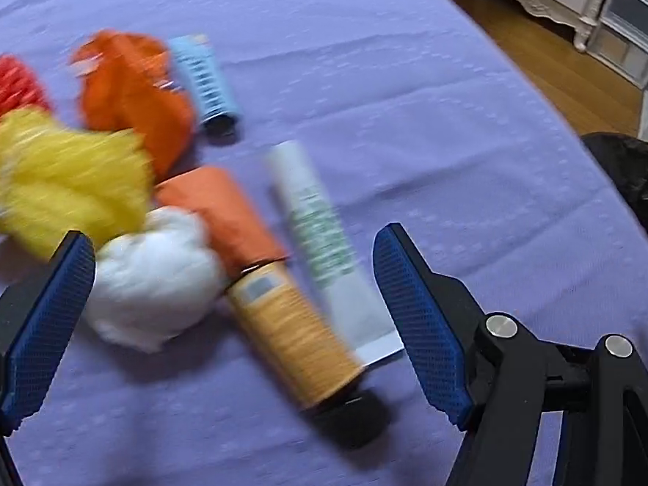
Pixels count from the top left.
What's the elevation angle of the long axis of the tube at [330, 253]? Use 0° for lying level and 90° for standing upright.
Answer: 10 degrees.
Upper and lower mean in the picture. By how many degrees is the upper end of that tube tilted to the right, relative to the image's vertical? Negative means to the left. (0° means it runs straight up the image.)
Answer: -24
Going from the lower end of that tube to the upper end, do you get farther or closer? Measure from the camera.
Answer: Farther.
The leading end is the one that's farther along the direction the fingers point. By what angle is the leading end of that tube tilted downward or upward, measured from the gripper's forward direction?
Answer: 40 degrees up.
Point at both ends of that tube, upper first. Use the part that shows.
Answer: [281, 144] and [376, 363]
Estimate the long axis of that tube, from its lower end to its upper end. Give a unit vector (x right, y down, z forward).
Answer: [-0.39, -0.89, 0.24]
